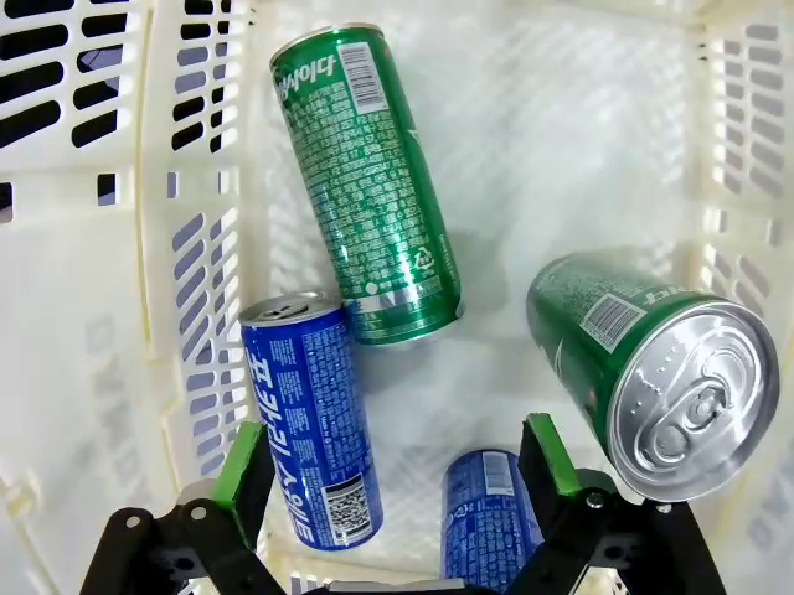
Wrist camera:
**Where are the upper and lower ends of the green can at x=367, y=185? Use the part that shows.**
x=321, y=29 and x=414, y=342

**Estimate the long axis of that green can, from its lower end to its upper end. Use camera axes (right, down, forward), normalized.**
(-0.28, -0.94, -0.21)

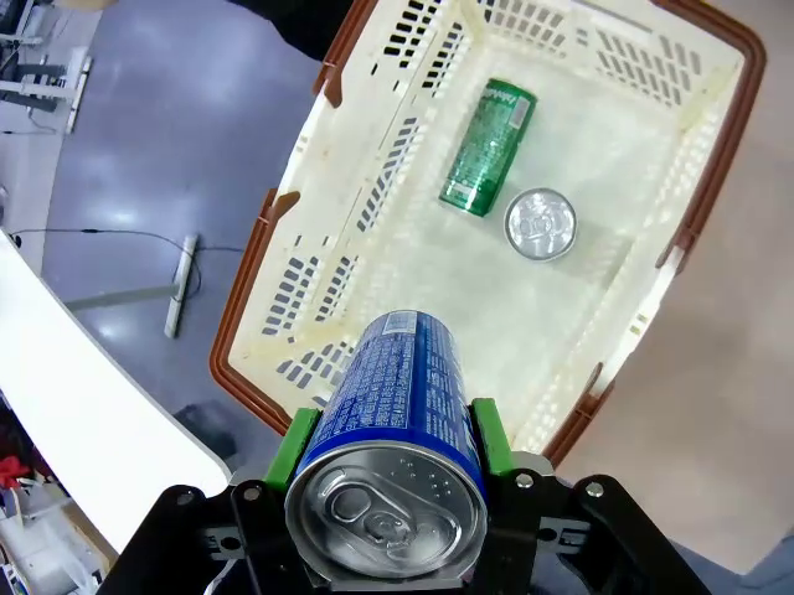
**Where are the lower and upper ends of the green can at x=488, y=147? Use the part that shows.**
x=463, y=209 and x=512, y=84

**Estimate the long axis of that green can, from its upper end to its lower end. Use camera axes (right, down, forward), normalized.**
(-0.35, 0.90, 0.25)

